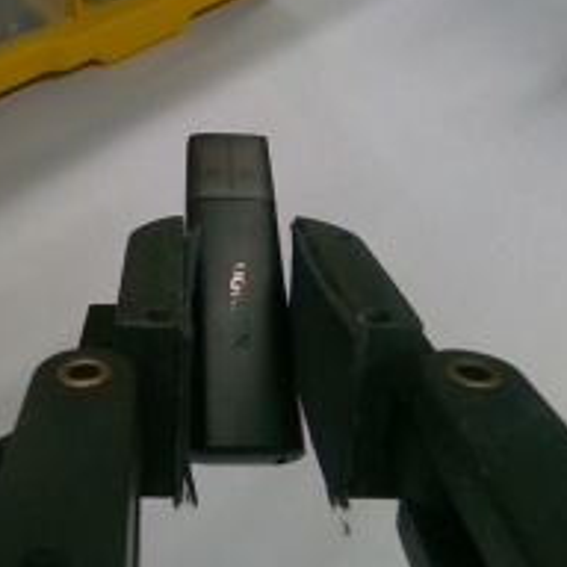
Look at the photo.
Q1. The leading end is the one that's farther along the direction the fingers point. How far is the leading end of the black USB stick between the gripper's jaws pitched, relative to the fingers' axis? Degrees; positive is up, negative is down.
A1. 41

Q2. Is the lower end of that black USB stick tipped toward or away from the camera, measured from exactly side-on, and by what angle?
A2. toward by 28 degrees

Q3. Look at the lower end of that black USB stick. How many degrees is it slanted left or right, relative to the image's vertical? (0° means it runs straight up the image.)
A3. right by 3 degrees

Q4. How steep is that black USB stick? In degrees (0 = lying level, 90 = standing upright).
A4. 8 degrees

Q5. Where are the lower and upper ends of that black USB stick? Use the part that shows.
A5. (250, 463) and (231, 133)

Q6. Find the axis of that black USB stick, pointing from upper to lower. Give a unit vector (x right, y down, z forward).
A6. x=0.08, y=0.88, z=-0.46

